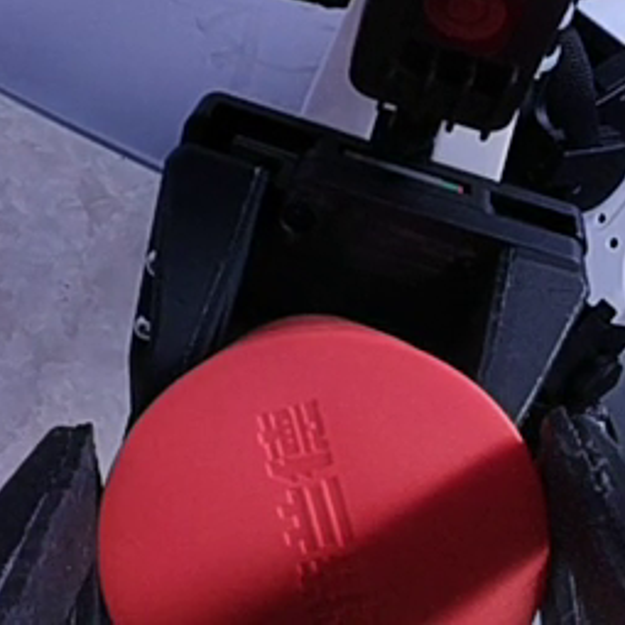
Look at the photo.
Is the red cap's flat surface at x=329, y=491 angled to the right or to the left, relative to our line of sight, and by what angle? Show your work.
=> Normal (right, down, forward): x=0.00, y=-0.19, z=-0.98
Result: To the right by 1°.
